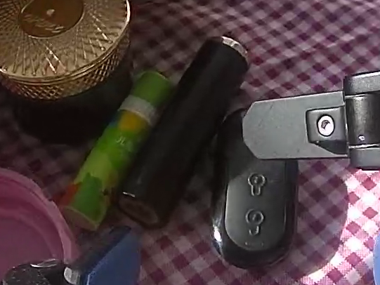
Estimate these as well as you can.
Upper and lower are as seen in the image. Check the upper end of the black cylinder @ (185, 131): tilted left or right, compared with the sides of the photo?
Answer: Right
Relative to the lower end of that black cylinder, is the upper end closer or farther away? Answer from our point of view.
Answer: Farther away
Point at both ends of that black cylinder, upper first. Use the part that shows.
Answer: (235, 42) and (135, 221)
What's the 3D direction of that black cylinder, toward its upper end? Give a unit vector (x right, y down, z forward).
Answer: x=0.42, y=-0.78, z=0.47
